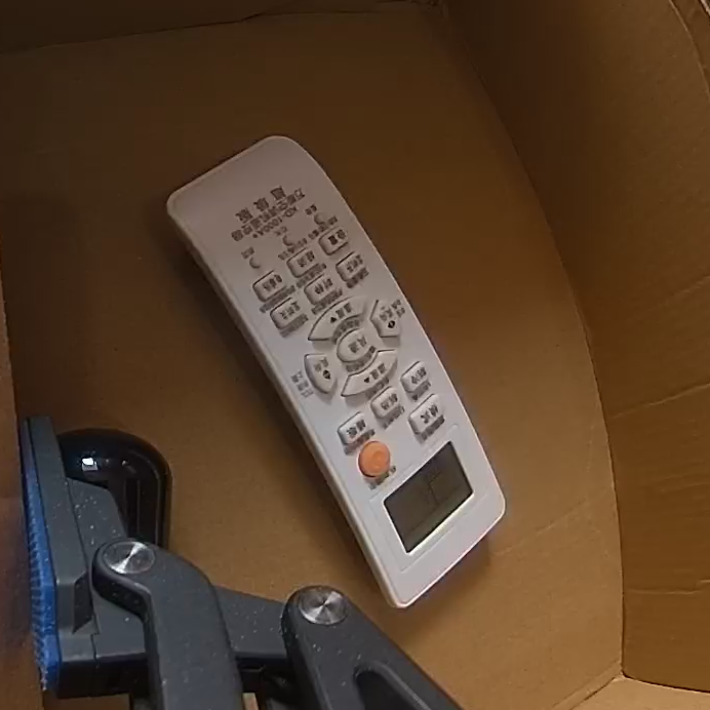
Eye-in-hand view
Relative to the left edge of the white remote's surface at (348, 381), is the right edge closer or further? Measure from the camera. further
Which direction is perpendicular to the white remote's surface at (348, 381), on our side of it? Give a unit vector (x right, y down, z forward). [0.47, -0.12, -0.87]
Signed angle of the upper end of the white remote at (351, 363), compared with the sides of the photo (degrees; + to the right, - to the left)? -29
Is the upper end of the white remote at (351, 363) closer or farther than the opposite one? closer
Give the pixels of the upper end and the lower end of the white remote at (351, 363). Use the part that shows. (222, 158) and (454, 580)
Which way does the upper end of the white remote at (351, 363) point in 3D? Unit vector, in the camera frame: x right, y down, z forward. [-0.51, -0.84, -0.16]
